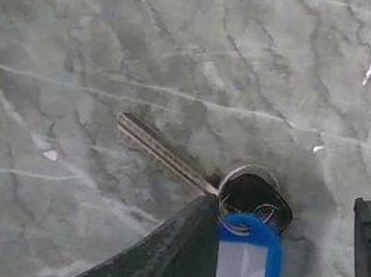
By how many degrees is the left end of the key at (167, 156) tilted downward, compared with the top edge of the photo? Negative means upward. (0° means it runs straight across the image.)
-39
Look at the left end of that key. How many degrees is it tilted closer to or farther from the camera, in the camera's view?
Farther from the camera by 1 deg
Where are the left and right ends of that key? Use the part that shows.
(117, 116) and (216, 196)
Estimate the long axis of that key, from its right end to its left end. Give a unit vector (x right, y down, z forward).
(-0.77, -0.64, 0.01)
